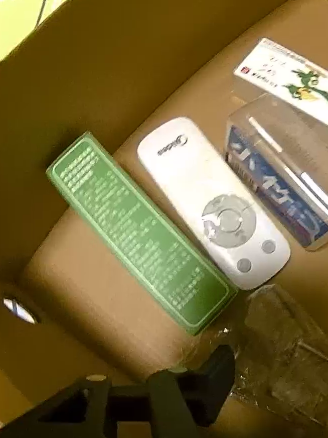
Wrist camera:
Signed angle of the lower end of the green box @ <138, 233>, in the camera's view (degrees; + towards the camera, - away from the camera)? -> 17
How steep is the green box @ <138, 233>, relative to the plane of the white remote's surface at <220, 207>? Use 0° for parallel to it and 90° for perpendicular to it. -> 1°
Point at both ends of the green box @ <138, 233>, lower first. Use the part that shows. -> <214, 317> and <69, 146>
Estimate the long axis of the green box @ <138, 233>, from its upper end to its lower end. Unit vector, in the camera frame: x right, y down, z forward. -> (0.64, 0.72, -0.25)
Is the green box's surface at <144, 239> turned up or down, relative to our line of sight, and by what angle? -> 11° up
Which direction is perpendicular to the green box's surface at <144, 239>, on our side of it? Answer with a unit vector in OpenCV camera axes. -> (-0.10, -0.25, -0.96)
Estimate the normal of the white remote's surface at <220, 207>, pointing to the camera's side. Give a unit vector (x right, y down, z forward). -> (-0.14, -0.23, -0.96)
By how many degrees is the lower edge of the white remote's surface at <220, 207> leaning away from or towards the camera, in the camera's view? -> 15° towards the camera
